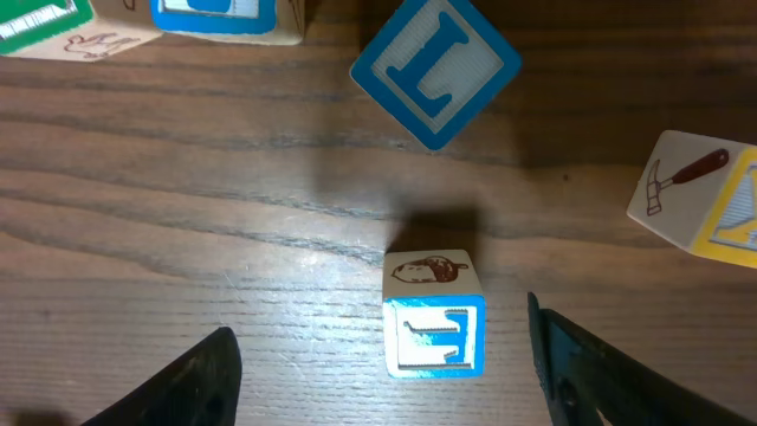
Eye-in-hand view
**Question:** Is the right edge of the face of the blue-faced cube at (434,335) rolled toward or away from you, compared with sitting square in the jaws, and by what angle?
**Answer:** 3° toward

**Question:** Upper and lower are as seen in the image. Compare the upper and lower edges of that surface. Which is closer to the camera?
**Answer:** upper

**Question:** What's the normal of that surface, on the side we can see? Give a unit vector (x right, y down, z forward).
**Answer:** [-0.05, 0.33, -0.94]

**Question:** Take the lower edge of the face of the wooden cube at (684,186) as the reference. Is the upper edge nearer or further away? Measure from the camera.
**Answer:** further away

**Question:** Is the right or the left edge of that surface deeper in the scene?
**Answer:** left

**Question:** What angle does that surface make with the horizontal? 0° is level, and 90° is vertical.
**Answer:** 90°

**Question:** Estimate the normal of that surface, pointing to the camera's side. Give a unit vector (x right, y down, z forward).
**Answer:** [-0.98, -0.21, -0.04]

